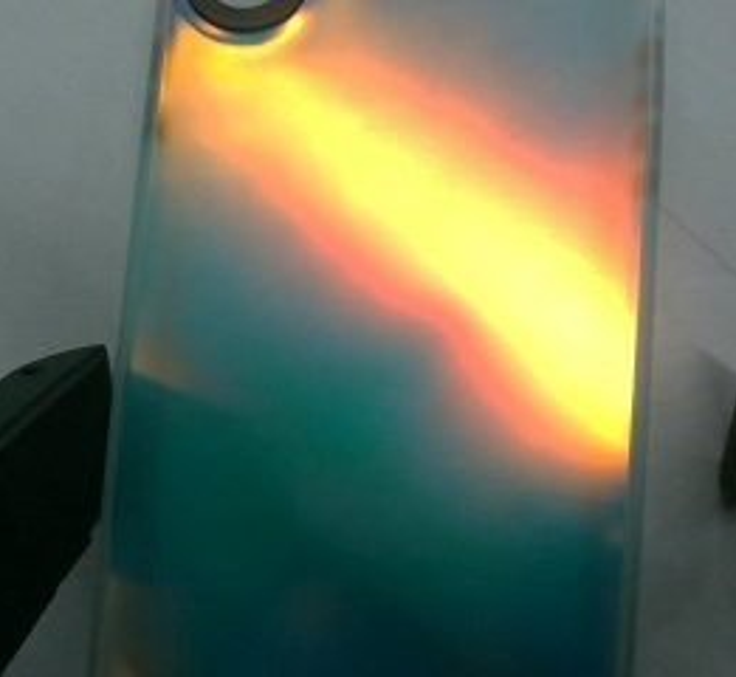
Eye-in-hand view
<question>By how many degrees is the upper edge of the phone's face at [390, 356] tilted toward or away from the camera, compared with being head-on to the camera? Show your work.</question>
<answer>Normal (right, down, forward): x=0.00, y=-0.09, z=-1.00
Result: Away from the camera by 3°</answer>
